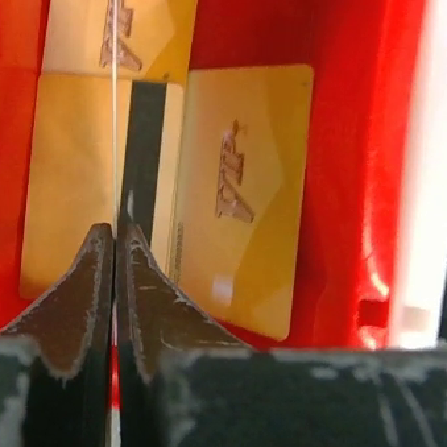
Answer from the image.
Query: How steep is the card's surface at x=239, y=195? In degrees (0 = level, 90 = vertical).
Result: 37°
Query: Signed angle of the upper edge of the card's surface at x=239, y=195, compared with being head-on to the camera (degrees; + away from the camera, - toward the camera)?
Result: -1
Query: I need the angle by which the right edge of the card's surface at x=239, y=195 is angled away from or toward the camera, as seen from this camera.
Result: 32° toward
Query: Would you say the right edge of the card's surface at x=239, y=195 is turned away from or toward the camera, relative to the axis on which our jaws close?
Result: Toward
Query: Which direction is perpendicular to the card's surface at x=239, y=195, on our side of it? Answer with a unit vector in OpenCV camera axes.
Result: (-0.56, 0.05, -0.83)
